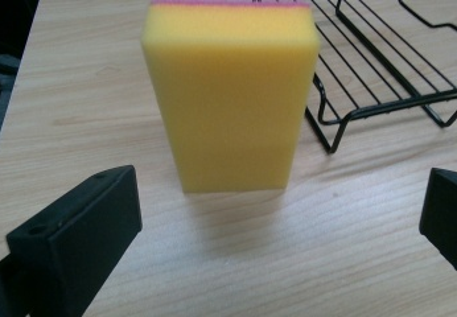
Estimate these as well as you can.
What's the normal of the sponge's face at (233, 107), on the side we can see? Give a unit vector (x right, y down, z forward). (0.03, 0.79, -0.61)
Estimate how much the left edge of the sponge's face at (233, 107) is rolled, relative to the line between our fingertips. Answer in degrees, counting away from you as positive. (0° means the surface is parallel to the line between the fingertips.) -4
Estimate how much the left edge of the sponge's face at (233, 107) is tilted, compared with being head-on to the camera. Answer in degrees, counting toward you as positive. 3
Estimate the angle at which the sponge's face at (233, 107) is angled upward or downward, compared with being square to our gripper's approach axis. Downward by 35 deg
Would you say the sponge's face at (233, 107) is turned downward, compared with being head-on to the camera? Yes
